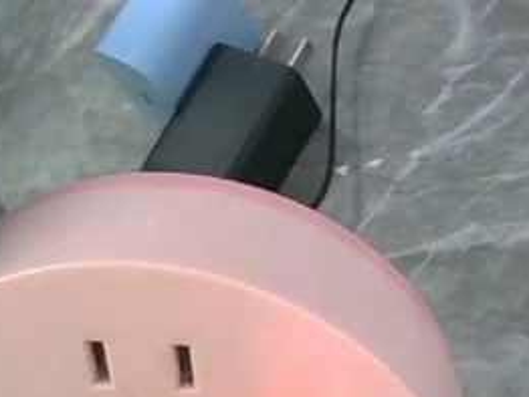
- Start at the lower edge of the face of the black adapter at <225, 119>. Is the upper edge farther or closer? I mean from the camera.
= Farther.
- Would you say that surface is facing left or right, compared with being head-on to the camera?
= Left.
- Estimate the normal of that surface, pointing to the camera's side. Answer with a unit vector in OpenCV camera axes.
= x=-0.38, y=-0.49, z=-0.78
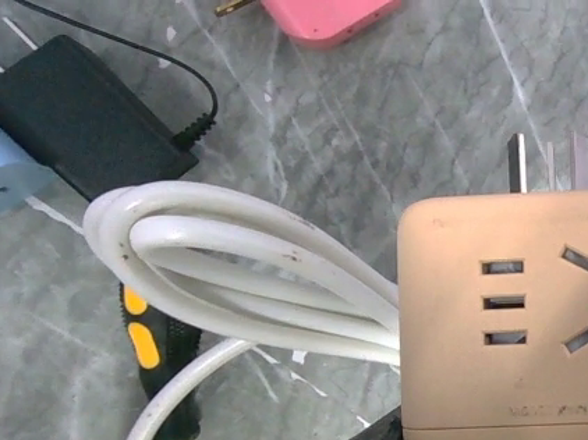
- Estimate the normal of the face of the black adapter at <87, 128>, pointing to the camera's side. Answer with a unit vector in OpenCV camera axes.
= x=-0.08, y=-0.01, z=-1.00
